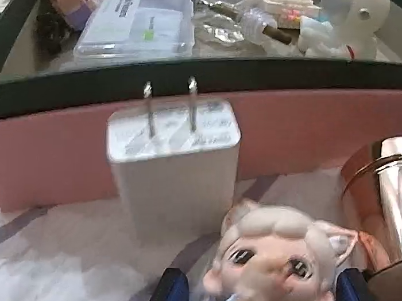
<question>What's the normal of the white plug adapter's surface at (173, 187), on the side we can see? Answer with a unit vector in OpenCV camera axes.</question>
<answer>x=0.19, y=0.67, z=-0.71</answer>
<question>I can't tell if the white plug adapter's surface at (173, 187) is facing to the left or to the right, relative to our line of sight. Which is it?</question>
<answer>right</answer>
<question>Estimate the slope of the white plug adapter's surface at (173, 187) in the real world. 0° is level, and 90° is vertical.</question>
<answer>89°</answer>
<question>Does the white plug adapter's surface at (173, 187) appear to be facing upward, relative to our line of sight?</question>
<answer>no</answer>
